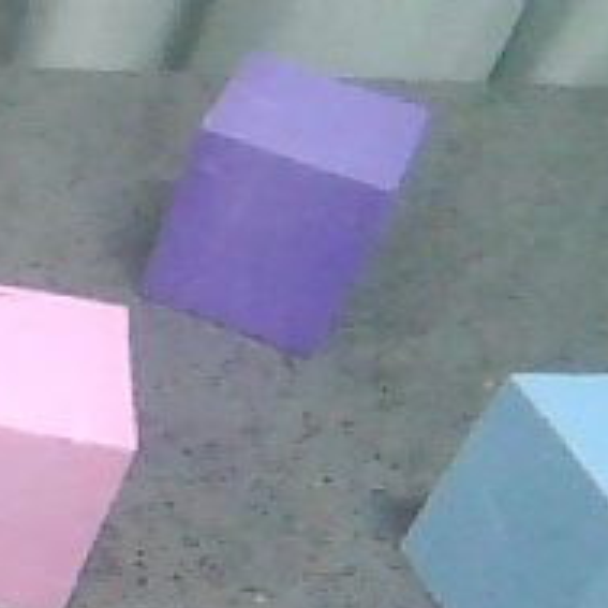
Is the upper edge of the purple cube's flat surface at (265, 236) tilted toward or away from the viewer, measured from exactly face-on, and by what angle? 27° toward
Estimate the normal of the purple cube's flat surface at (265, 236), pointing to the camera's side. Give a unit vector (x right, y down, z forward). [-0.20, 0.47, -0.86]
